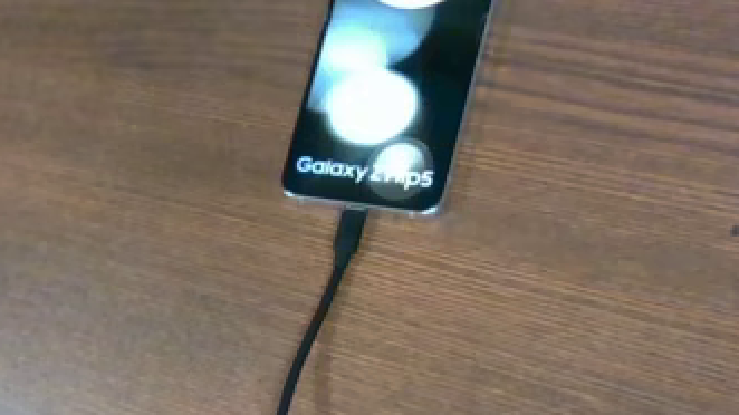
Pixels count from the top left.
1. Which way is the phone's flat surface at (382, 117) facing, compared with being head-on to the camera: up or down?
Up
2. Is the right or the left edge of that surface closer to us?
Right
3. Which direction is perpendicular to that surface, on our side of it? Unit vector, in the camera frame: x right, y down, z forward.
x=-0.19, y=-0.39, z=-0.90
